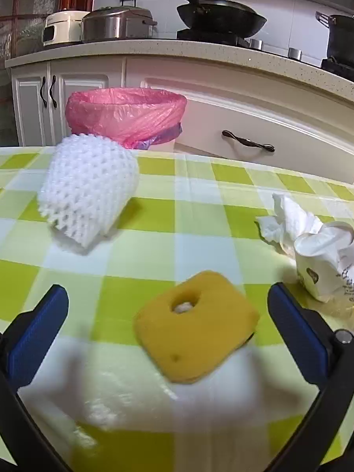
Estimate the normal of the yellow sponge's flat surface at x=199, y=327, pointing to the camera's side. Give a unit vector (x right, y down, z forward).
(0.09, -0.68, -0.73)
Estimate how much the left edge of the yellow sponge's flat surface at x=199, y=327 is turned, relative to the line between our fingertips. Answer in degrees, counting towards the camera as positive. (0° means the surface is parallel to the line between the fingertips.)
3
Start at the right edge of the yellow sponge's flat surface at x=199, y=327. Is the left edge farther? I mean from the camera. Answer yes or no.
No.
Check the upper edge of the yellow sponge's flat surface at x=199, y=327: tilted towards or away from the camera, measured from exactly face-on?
Away from the camera.
